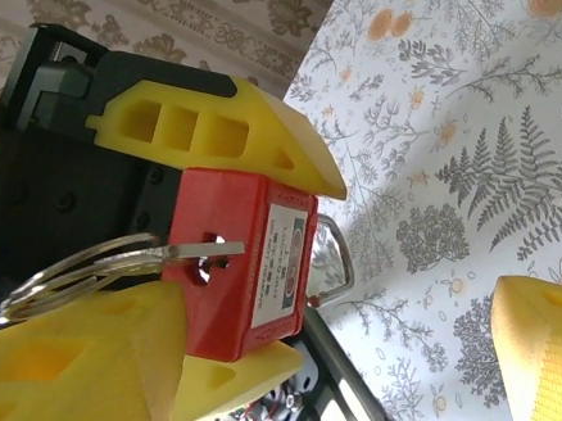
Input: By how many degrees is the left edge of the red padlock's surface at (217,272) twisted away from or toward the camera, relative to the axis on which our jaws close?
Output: 12 degrees away from the camera
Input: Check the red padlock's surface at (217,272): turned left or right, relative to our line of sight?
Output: left
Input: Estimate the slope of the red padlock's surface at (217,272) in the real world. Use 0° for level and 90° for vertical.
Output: 43 degrees
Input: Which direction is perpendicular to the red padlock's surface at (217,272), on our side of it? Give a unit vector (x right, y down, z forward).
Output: x=-0.31, y=-0.10, z=-0.95
